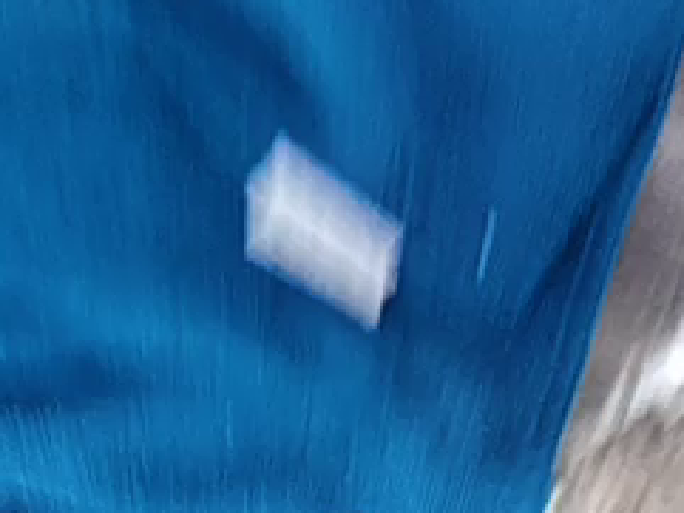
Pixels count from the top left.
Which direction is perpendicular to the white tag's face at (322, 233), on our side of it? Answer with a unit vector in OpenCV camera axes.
x=0.03, y=0.26, z=-0.96

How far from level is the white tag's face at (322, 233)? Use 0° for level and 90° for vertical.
2 degrees

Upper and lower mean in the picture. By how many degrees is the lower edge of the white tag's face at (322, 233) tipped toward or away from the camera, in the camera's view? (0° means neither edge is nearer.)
away by 14 degrees

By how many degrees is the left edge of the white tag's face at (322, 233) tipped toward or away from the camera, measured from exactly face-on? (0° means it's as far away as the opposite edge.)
0 degrees

